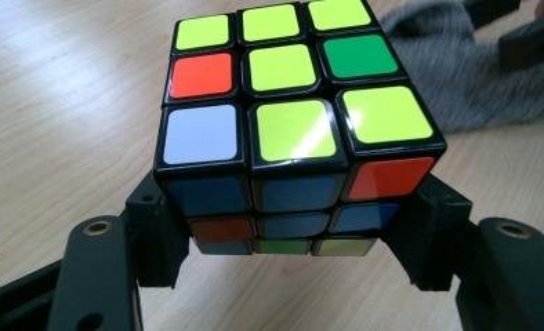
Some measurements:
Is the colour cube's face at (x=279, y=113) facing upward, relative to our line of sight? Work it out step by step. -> Normal (right, down, forward): [-0.06, -0.50, -0.87]
Result: Yes.
